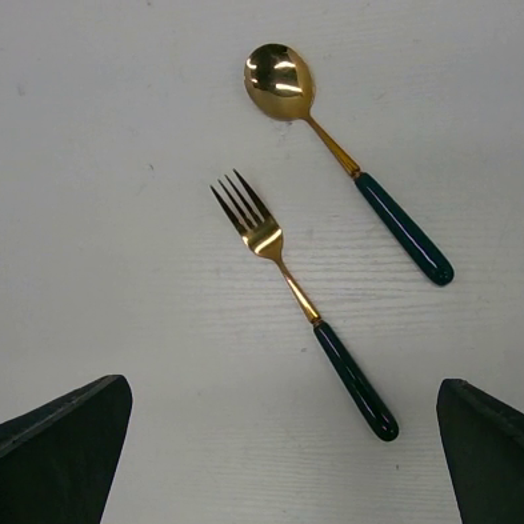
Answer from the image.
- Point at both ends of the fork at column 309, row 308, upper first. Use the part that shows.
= column 225, row 175 and column 392, row 440
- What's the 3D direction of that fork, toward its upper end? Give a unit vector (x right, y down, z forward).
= [-0.51, -0.82, 0.26]
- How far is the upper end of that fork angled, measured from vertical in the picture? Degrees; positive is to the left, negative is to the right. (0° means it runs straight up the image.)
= 32
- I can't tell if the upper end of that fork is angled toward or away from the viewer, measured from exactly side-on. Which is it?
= Away
